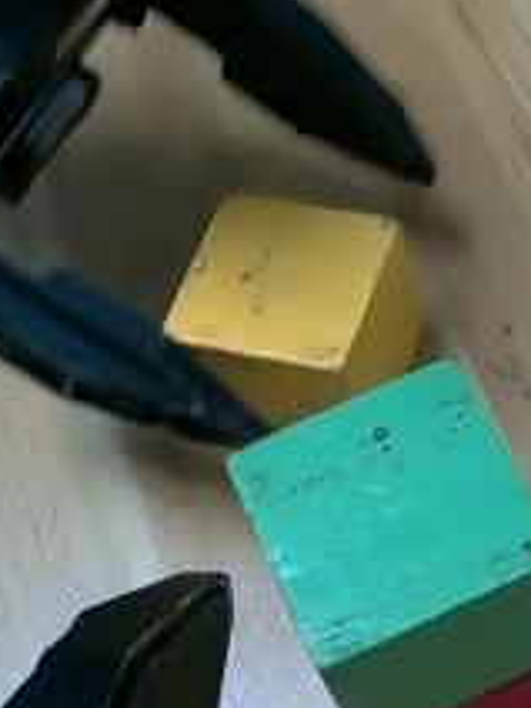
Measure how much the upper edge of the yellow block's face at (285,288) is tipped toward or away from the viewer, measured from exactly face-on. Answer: 36° away.
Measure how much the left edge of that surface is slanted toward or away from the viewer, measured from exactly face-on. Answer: 14° away.
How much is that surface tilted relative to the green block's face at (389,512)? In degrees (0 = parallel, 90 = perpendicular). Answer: 4°.
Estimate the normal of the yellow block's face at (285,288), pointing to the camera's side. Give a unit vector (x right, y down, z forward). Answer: (-0.21, -0.54, -0.82)
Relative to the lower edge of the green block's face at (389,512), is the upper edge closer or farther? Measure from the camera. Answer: Farther.
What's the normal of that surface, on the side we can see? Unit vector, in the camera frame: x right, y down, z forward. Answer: (-0.24, -0.58, -0.78)
